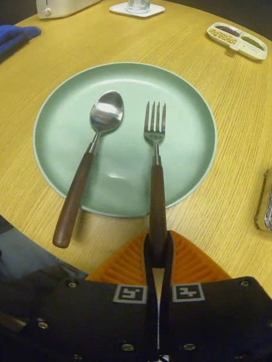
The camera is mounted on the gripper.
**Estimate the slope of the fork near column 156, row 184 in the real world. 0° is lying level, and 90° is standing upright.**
24 degrees

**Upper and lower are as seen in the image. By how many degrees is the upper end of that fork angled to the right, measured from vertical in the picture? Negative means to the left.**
-2

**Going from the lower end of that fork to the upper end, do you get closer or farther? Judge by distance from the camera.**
farther

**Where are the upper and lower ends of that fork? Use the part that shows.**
column 154, row 101 and column 159, row 266

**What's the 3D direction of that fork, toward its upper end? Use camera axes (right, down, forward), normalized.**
x=0.05, y=-0.80, z=0.59

